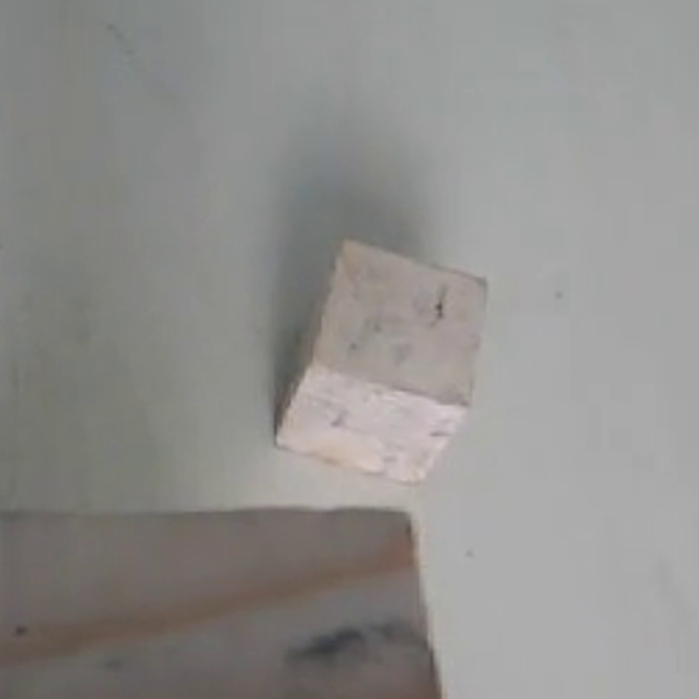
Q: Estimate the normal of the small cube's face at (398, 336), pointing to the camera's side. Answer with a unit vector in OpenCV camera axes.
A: x=0.24, y=-0.55, z=-0.80
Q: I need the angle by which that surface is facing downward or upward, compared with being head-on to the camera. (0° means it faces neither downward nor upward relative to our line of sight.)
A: Up by 35°.
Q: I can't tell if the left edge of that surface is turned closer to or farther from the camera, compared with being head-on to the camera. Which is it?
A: Closer.
